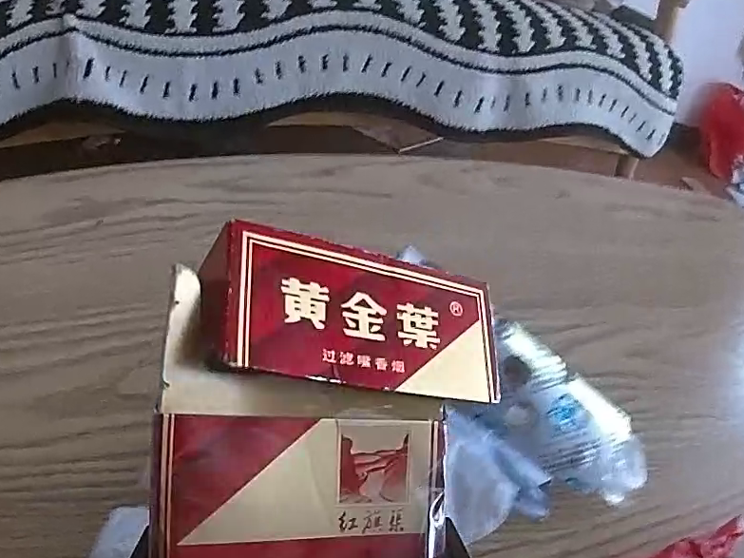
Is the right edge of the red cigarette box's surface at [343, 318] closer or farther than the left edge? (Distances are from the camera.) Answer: Farther
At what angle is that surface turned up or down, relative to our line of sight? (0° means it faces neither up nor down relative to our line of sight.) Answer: Up by 21 degrees
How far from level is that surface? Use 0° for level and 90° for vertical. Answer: 33 degrees
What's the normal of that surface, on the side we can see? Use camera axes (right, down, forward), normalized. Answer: (0.50, -0.37, -0.79)
